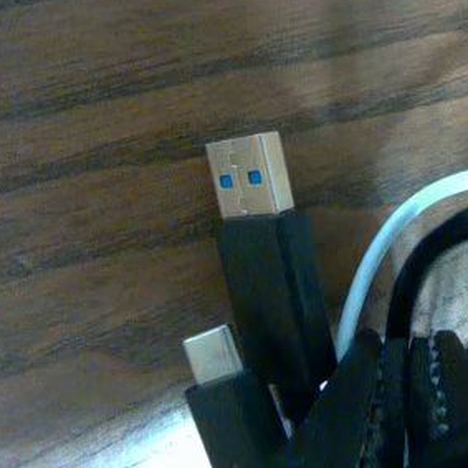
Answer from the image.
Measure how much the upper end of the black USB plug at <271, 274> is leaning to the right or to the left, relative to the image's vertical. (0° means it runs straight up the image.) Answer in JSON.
{"direction": "left", "degrees": 13}
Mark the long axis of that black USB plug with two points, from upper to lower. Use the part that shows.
<239, 138> and <305, 417>
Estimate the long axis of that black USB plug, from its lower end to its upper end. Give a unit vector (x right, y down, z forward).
[-0.23, -0.97, -0.04]
